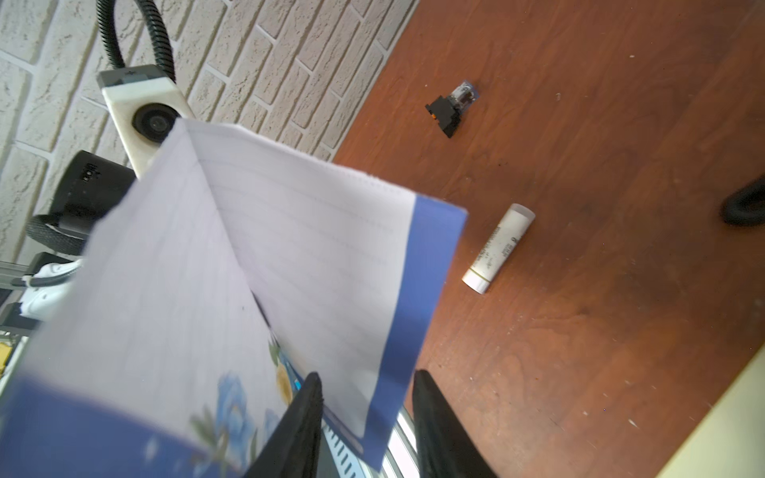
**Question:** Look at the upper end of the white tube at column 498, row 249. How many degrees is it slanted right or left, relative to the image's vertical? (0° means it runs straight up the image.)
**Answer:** Right by 33°

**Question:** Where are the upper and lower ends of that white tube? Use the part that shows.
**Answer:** column 525, row 207 and column 472, row 288

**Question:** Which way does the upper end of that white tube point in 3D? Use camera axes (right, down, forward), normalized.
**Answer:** x=0.53, y=-0.84, z=-0.12

